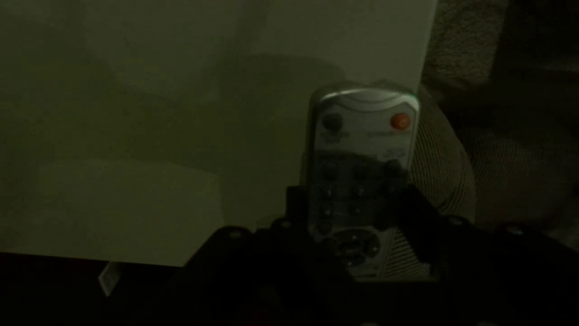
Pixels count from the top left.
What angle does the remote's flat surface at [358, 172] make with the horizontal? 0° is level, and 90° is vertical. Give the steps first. Normal (right, down, forward): [0.09, 0.33, -0.94]
Up: [-0.11, 0.52, -0.85]
Result: 16°
